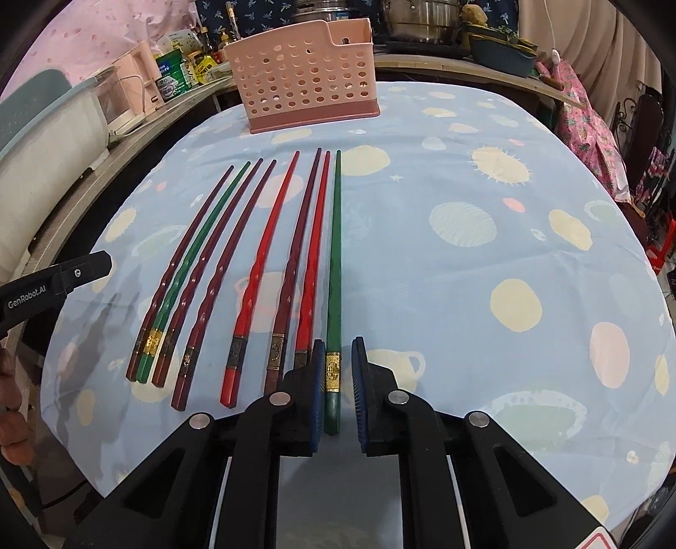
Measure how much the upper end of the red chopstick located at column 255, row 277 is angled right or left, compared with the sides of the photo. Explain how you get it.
Ends: upper column 298, row 151; lower column 226, row 407
Result: right by 16 deg
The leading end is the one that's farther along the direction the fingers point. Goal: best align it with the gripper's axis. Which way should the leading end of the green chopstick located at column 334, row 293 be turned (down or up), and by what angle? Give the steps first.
Ends: upper column 338, row 150; lower column 332, row 435
Axis, lower to upper (right, down, forward): [0.01, -0.81, 0.58]
Fingers: [0.00, -0.22, 0.98]
Result: turn it down by 42 deg
